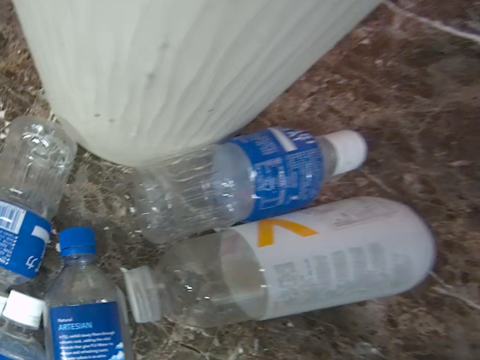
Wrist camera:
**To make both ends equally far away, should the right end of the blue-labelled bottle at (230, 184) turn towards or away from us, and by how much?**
turn it towards us by 25 degrees

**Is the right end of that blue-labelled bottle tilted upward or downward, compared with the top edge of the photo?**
upward

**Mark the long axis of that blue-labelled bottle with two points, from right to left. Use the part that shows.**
(367, 149) and (134, 209)

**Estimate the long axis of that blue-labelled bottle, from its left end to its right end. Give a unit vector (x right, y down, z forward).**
[0.88, -0.21, 0.42]

